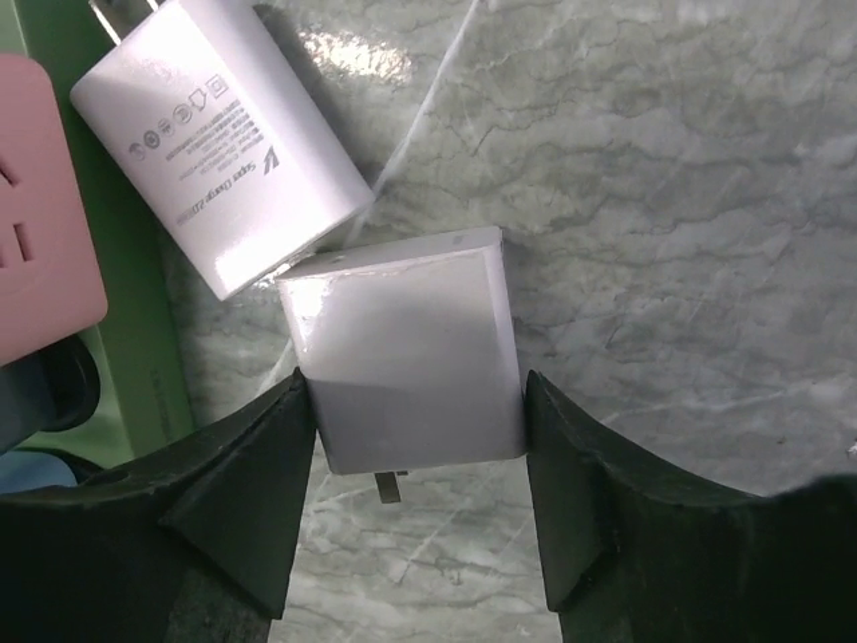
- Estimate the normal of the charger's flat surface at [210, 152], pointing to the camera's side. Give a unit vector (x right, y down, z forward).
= (-0.14, 0.30, -0.94)
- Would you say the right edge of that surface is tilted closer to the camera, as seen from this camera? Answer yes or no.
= Yes.
